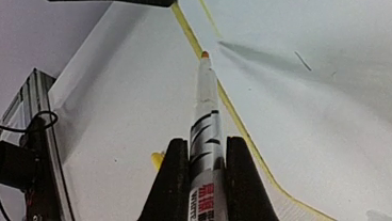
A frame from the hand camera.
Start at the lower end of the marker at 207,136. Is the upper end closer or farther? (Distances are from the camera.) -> Farther.
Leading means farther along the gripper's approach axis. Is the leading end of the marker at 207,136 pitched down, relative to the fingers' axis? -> Yes.
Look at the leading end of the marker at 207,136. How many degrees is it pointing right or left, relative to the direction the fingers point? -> 0 deg.
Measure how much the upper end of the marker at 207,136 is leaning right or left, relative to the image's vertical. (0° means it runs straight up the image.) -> Right by 1 deg.
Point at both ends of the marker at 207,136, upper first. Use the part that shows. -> 208,51 and 206,220
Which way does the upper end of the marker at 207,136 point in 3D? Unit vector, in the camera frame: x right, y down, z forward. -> [0.03, -0.62, 0.78]
